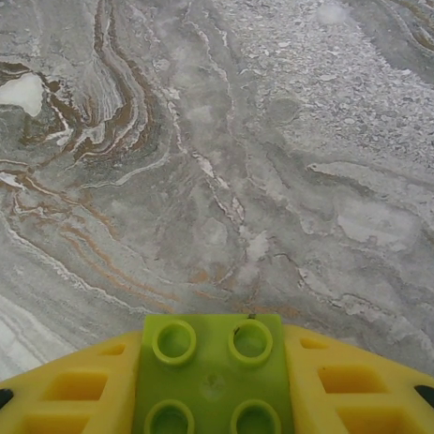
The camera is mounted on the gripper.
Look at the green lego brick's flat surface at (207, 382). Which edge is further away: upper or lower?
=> the upper edge
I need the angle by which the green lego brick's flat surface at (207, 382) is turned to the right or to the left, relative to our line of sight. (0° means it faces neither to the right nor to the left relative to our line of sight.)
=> 2 degrees to the left
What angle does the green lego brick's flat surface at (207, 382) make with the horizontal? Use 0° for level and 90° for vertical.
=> 12 degrees
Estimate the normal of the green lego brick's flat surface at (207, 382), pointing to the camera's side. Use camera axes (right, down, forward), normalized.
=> x=-0.01, y=-0.56, z=-0.83
